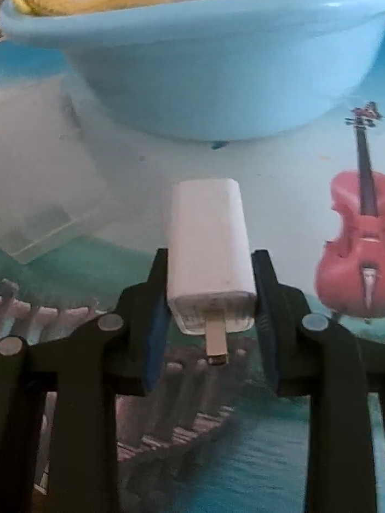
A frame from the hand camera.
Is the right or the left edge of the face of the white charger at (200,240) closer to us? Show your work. Normal (right, down, forward): x=-0.22, y=-0.54, z=-0.81
Result: right
